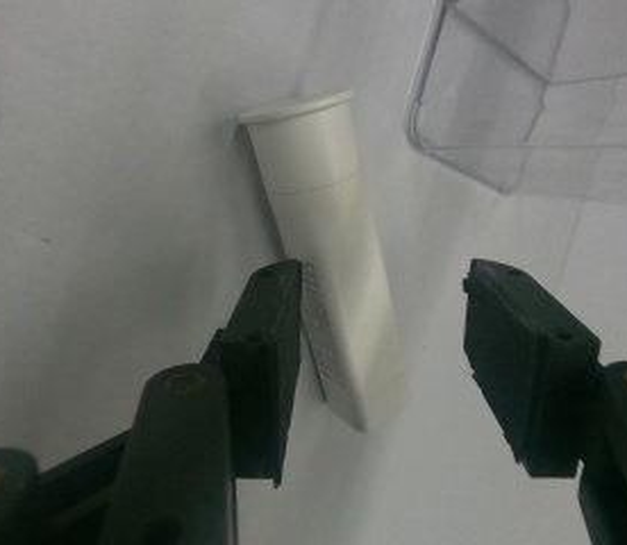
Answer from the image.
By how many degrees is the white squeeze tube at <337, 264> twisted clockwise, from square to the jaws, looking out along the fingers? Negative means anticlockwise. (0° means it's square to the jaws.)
-13
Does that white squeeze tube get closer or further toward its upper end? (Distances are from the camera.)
Closer.
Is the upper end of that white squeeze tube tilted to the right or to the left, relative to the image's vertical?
Left.
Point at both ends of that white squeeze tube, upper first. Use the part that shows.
<295, 100> and <378, 427>
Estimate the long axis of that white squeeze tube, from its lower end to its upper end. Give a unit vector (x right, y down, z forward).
[-0.24, -0.88, -0.40]
